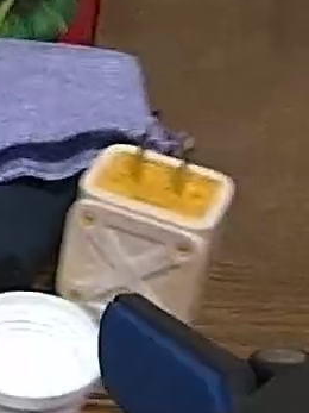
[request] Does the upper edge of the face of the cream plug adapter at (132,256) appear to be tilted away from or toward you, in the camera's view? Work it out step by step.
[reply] Normal (right, down, forward): (-0.30, 0.47, -0.83)
Result: toward me
